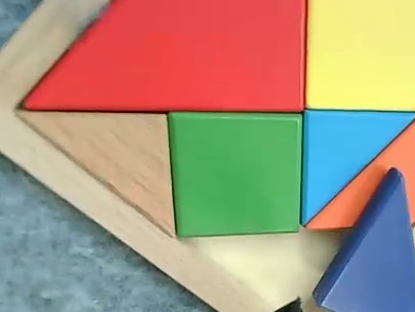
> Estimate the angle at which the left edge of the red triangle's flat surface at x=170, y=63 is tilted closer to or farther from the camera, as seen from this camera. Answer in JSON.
{"direction": "farther", "degrees": 4}
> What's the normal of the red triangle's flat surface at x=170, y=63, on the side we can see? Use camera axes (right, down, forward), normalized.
(0.00, 0.18, -0.98)
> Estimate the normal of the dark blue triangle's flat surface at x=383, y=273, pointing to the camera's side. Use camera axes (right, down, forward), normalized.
(0.01, 0.20, -0.98)
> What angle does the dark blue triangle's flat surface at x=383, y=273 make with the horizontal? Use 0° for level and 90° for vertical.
1°
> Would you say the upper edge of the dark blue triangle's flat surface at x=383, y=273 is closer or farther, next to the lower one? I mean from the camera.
closer
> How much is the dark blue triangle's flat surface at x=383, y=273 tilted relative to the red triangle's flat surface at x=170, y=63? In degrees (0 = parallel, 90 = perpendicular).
1°
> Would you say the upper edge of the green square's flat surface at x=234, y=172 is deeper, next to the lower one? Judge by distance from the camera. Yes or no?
no
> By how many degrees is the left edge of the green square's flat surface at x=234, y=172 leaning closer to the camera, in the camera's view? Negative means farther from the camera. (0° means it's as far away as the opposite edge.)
4
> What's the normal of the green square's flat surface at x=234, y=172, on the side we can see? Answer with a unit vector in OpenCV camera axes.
(0.02, 0.21, -0.98)
